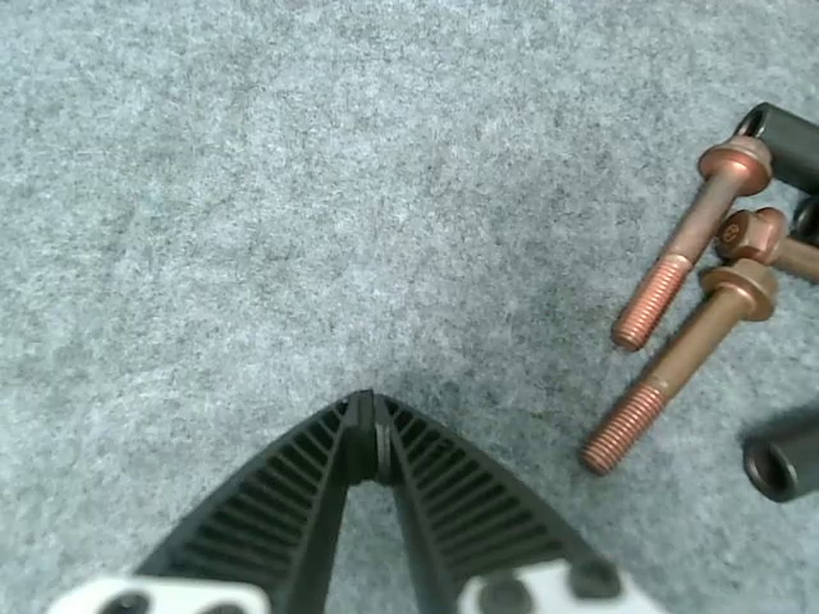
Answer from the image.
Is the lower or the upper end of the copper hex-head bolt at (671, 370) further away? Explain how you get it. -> Ends: upper (762, 264); lower (588, 467)
Axis, lower to upper (right, down, forward): [0.70, -0.69, 0.20]
Result: upper
